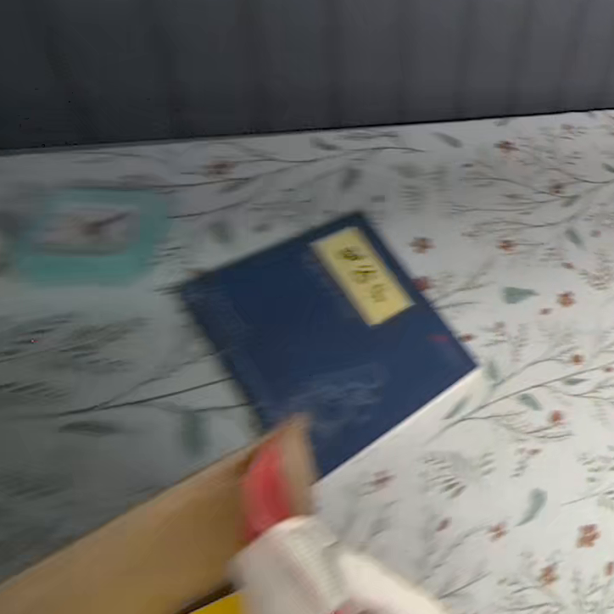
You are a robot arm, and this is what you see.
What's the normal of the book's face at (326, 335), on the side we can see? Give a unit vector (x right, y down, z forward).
x=-0.12, y=-0.48, z=-0.87
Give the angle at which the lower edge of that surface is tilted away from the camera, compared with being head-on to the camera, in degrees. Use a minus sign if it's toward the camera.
-27
